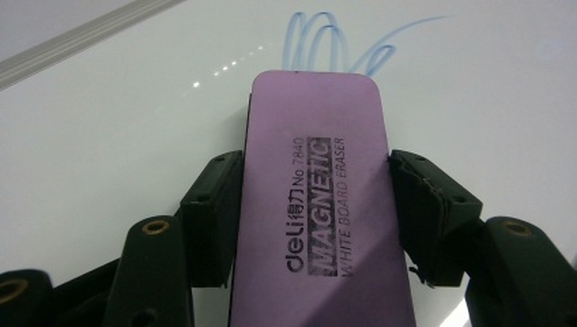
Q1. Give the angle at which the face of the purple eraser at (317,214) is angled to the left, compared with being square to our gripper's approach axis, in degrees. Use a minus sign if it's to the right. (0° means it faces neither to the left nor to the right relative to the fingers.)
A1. -2

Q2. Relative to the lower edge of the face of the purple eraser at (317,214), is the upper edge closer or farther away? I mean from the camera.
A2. Farther away

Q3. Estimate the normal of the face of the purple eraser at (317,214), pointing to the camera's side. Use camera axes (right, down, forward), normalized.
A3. (0.03, -0.44, -0.90)

